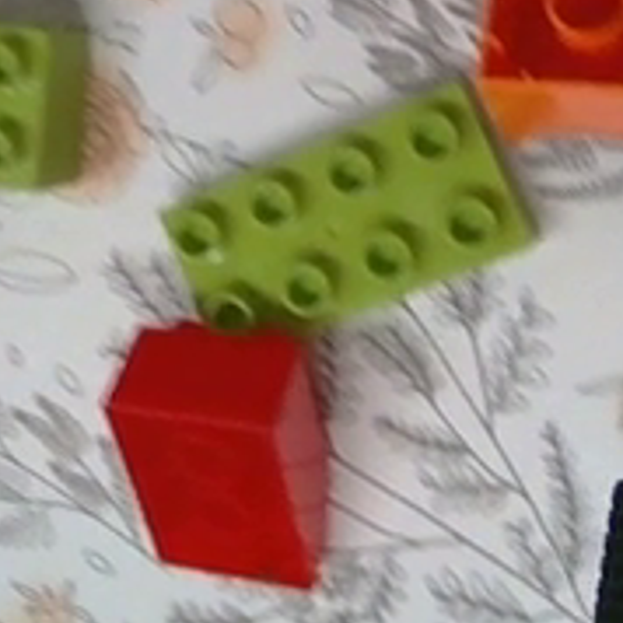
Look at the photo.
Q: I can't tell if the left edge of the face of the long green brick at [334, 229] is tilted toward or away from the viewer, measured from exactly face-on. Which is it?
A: Away from the viewer
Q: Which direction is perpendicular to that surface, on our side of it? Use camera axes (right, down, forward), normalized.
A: x=-0.30, y=0.16, z=-0.94
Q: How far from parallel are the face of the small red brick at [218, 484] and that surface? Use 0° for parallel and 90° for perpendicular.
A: 36 deg
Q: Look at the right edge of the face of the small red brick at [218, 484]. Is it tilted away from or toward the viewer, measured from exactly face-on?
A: Toward the viewer
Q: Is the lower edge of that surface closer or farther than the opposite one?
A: Farther
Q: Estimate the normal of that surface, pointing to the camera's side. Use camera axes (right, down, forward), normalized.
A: x=-0.18, y=0.72, z=-0.67
